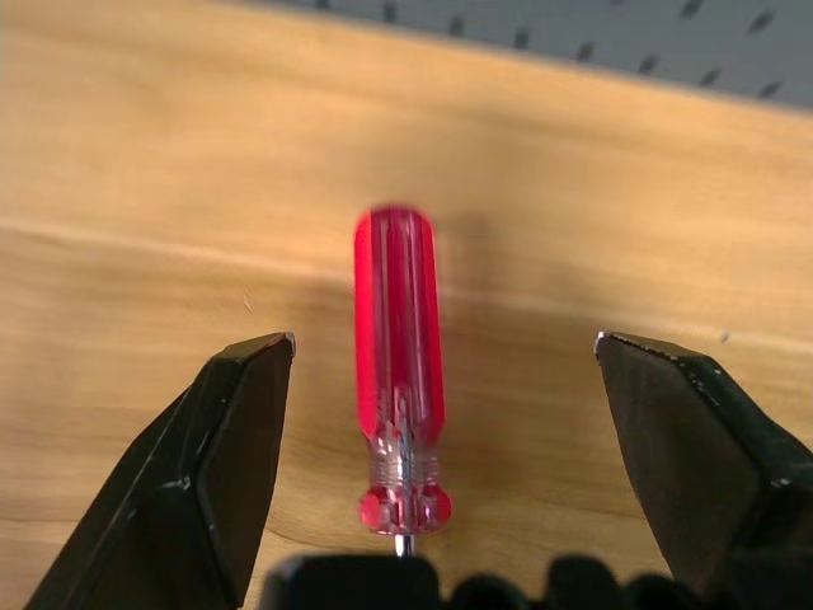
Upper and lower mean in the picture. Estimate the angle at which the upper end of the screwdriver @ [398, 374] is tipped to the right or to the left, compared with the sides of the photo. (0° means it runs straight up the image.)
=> 2 degrees to the left.
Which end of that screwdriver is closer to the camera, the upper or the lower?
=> The lower end.
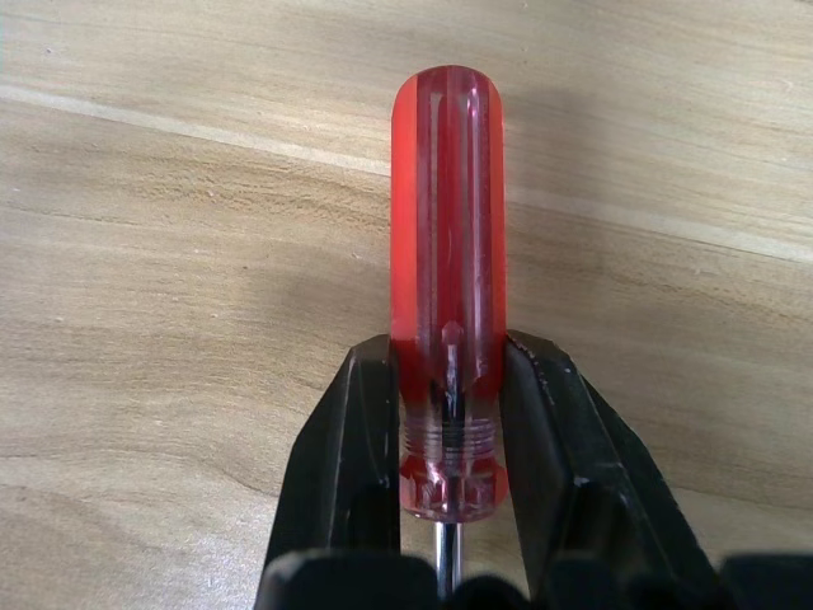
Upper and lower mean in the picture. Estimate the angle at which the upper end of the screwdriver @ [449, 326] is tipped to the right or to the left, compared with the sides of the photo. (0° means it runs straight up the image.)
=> 0 degrees.
